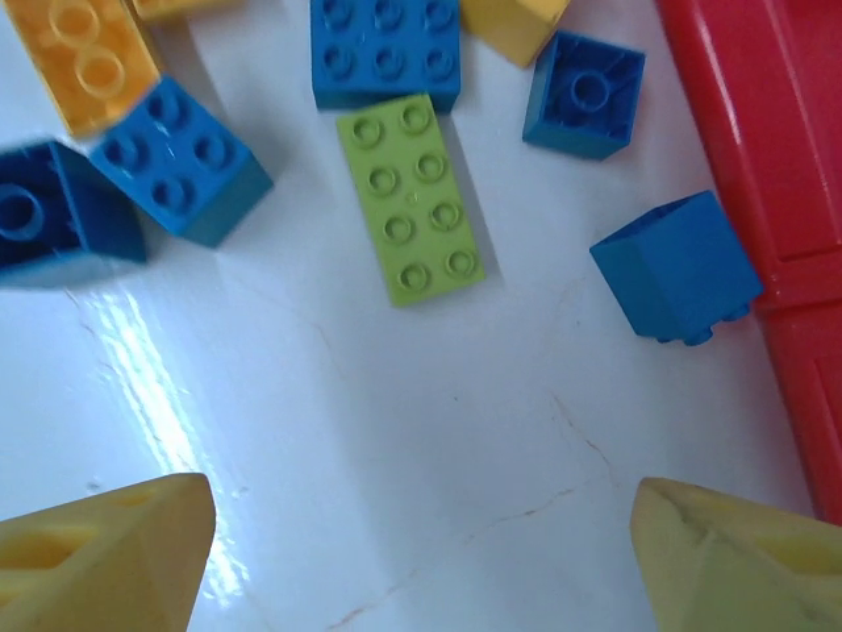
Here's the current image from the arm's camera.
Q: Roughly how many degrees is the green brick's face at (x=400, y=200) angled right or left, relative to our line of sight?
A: 6° right
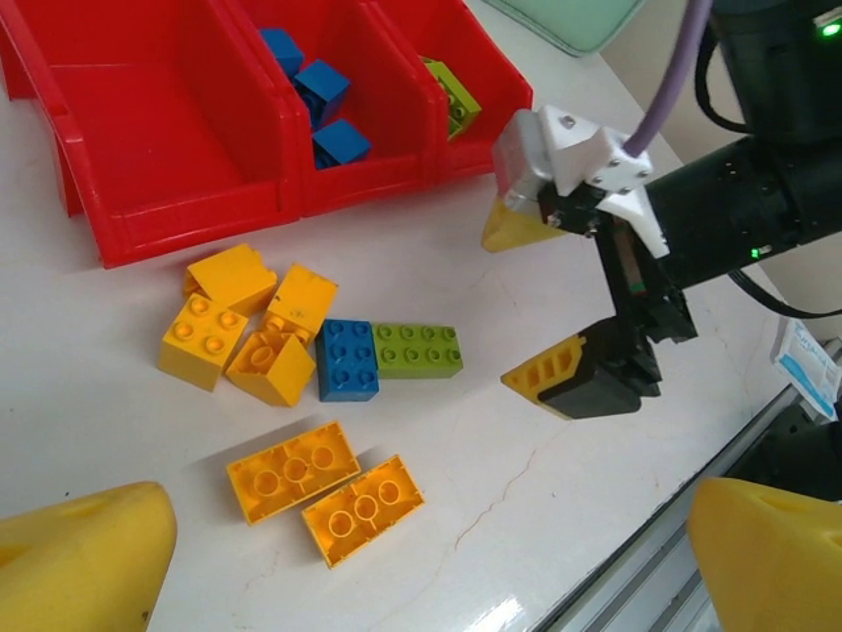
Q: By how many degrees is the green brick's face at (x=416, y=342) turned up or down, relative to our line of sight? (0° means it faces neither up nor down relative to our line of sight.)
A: 29° up
